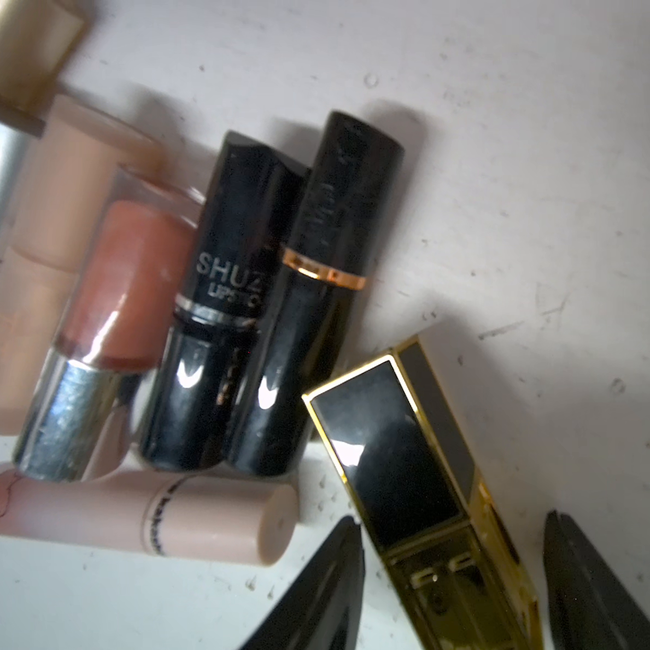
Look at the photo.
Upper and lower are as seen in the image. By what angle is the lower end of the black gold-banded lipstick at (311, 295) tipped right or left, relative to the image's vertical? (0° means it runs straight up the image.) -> 20 deg left
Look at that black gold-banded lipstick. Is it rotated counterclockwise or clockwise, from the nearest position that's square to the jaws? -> Clockwise
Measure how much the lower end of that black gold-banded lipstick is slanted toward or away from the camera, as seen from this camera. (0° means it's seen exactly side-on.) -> 15 deg away
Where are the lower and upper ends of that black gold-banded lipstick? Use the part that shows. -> (247, 473) and (372, 126)
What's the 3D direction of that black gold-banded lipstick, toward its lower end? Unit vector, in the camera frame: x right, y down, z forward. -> (-0.34, 0.90, 0.27)
